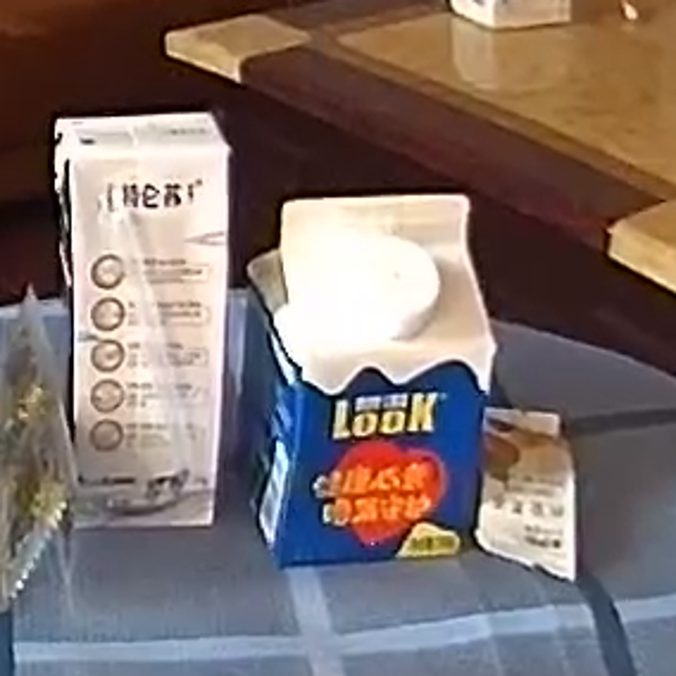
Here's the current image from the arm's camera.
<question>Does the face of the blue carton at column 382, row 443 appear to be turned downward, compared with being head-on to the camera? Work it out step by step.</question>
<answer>Normal (right, down, forward): [0.33, 0.42, -0.84]
Result: Yes</answer>
